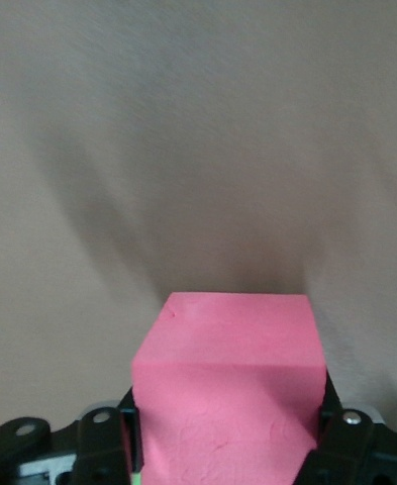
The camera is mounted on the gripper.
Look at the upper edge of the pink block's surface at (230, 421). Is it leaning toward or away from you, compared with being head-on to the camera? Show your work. Normal (right, down, forward): x=-0.13, y=0.22, z=-0.97
Result: Toward.
